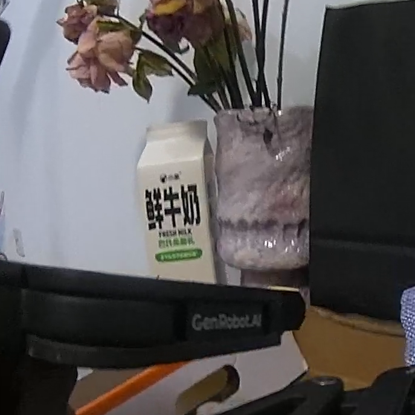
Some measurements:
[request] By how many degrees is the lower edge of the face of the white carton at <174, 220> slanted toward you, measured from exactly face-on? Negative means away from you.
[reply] -9
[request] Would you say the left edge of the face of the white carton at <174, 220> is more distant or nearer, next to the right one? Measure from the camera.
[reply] more distant
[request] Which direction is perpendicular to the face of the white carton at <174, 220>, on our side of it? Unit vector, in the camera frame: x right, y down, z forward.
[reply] [-0.18, 0.13, -0.97]
